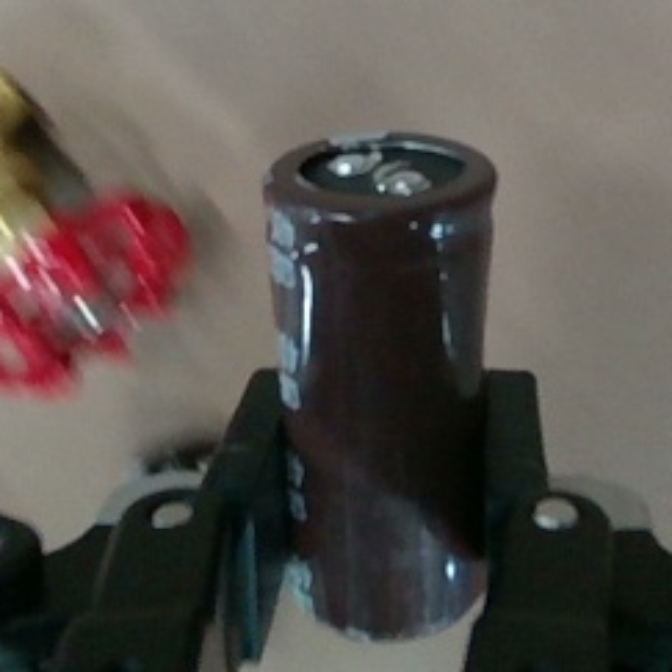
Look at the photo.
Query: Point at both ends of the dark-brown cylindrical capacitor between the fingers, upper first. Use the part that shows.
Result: x=388, y=136 and x=387, y=639
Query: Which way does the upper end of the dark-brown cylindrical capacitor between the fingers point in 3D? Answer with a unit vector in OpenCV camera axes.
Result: x=-0.02, y=-0.89, z=-0.46
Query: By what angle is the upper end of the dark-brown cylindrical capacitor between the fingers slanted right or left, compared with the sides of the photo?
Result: 0 degrees
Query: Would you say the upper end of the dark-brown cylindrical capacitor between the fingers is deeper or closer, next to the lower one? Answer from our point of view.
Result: closer
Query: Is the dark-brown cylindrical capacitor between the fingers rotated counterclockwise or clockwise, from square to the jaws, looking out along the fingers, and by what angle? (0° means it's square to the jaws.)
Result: 2 degrees clockwise
